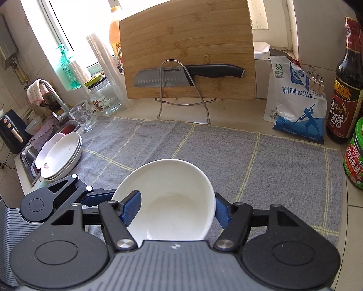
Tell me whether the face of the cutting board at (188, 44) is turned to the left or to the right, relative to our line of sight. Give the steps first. Normal (right, down, forward): [-0.50, 0.38, -0.78]
Result: To the left
